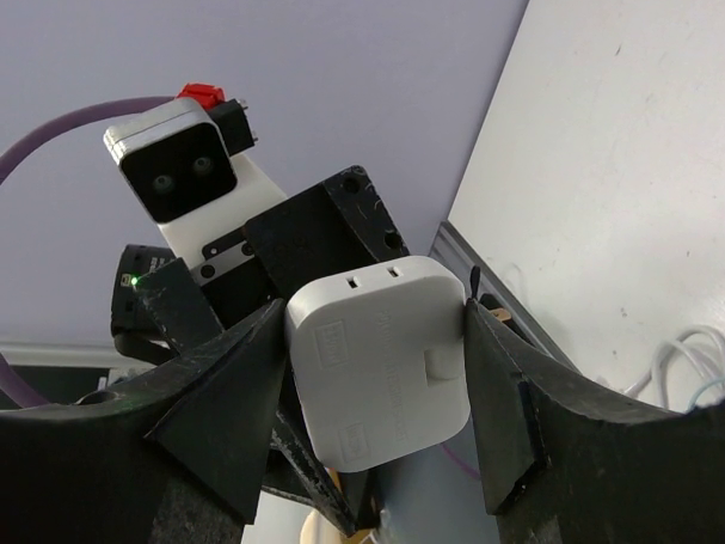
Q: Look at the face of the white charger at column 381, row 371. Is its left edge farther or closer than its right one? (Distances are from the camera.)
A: Closer.
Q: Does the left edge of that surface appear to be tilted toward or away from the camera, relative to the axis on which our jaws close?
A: Toward.
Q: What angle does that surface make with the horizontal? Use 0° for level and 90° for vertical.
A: 87°.
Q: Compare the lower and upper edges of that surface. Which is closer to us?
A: Upper.
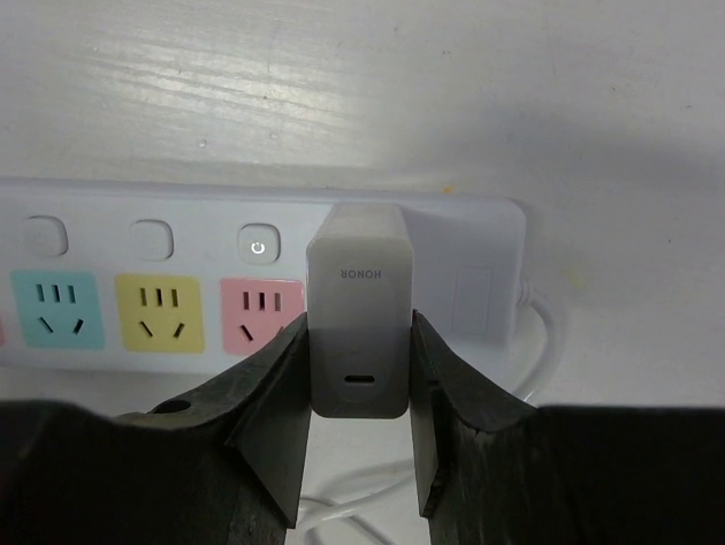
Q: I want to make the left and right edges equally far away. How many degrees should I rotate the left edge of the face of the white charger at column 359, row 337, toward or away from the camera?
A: 0°.
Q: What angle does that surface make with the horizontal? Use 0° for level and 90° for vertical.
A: 5°.
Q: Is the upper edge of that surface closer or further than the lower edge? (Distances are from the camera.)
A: Closer.
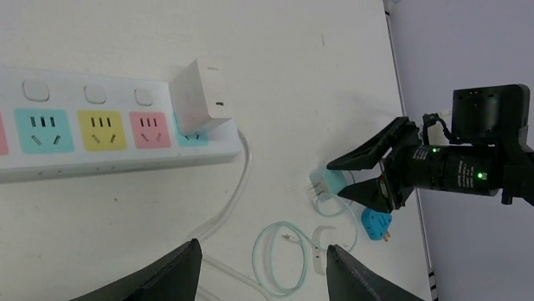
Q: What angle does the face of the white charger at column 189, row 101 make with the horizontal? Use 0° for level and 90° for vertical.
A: 88°.
